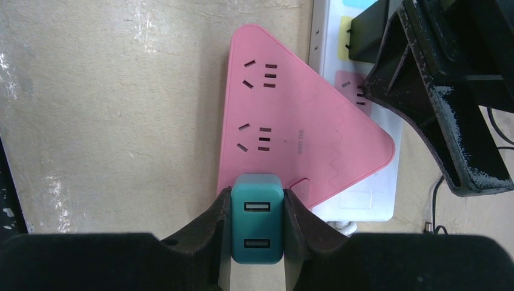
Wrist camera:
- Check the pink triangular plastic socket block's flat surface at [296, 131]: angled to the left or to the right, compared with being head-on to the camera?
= Right
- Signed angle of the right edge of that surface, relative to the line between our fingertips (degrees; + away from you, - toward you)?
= 6
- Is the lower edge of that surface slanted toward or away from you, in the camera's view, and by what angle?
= 3° toward
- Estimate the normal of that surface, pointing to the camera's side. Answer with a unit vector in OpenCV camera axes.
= (0.09, 0.00, -1.00)
